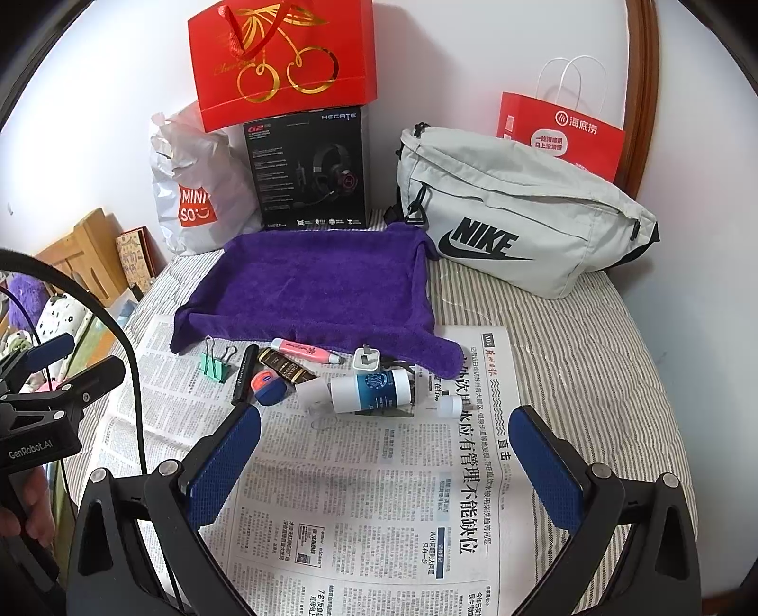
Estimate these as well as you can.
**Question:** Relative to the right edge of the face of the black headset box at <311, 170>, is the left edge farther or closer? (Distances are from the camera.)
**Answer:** farther

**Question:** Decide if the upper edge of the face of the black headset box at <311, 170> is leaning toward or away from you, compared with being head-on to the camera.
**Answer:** toward me

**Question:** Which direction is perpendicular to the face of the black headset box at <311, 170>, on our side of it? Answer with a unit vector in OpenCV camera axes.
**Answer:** [-0.08, 0.70, -0.71]

